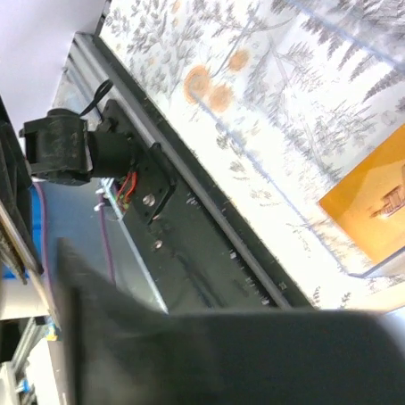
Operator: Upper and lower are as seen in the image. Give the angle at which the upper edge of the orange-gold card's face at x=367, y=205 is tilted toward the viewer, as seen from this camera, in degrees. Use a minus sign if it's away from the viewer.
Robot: -1
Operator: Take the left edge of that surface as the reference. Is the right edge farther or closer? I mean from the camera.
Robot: closer
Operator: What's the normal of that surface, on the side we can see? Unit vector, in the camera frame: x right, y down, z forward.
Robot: (-0.75, -0.02, -0.66)
